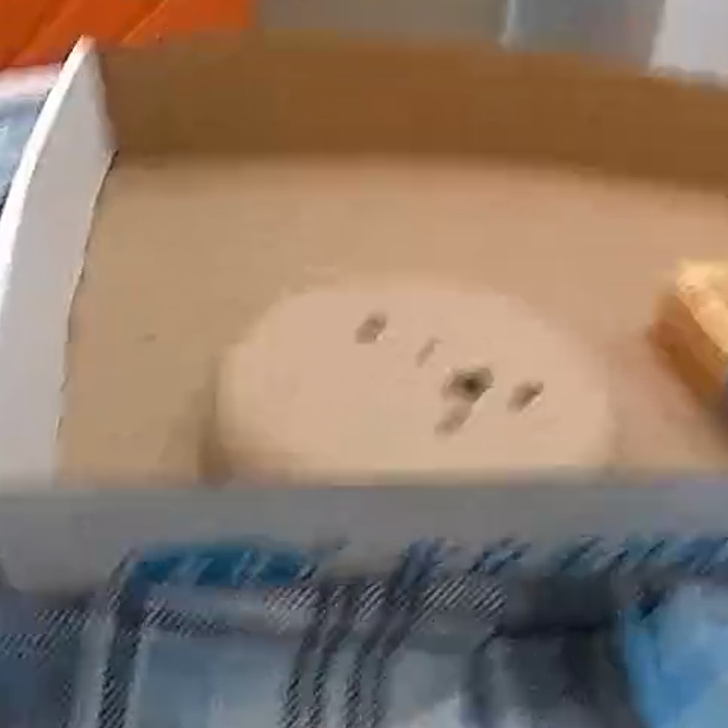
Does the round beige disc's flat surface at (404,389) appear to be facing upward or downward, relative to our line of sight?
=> up
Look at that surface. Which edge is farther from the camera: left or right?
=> right
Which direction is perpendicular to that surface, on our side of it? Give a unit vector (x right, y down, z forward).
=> x=0.10, y=-0.78, z=-0.62
